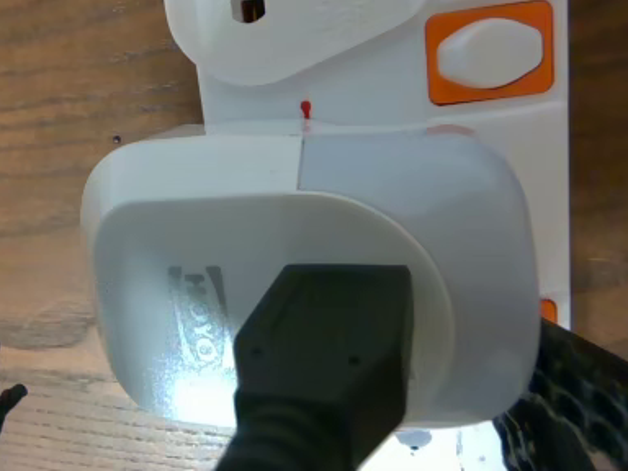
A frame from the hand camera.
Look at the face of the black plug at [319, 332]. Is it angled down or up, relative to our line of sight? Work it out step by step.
Normal (right, down, forward): [-0.06, -0.95, -0.30]
Result: up

